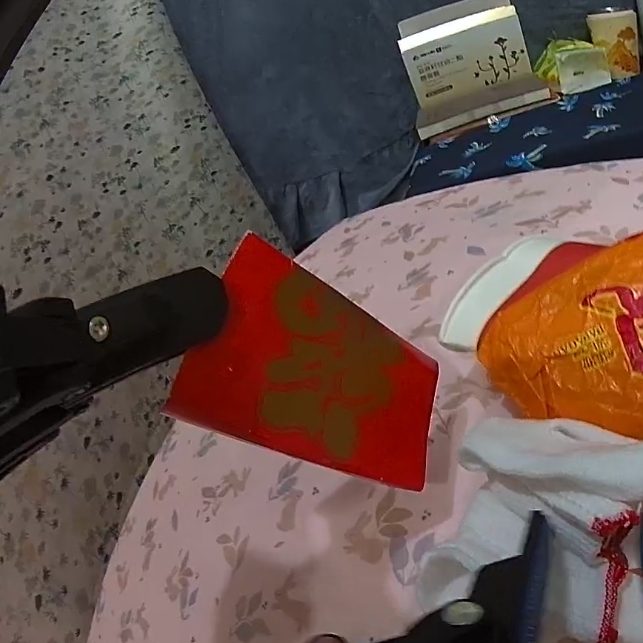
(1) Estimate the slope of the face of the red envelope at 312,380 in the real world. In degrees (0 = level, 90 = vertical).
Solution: 77°
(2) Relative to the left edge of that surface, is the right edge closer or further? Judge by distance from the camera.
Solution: further
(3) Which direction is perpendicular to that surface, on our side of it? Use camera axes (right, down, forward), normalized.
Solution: [0.49, -0.19, -0.85]
